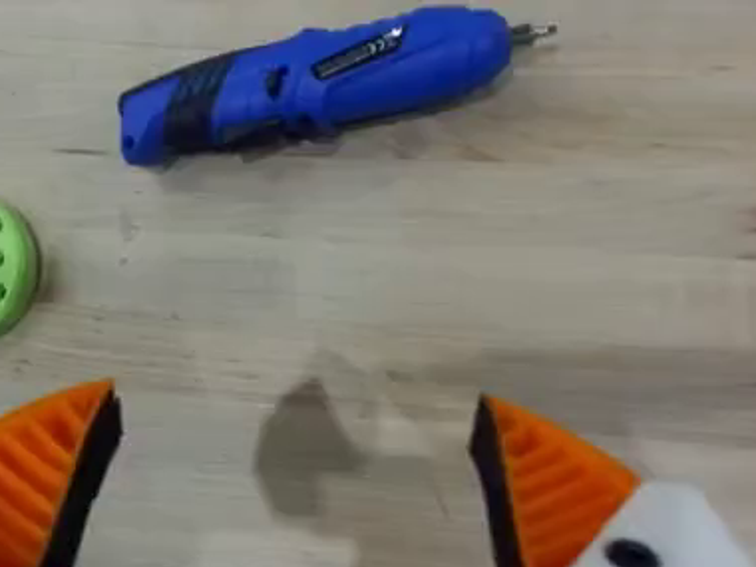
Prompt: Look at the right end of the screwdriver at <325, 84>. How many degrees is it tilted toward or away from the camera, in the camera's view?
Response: 4° toward

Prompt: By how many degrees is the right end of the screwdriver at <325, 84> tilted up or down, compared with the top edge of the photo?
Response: 13° up

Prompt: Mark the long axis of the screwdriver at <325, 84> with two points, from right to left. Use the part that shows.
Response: <554, 33> and <115, 132>

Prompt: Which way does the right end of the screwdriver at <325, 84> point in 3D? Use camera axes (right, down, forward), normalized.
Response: [0.99, -0.16, -0.04]

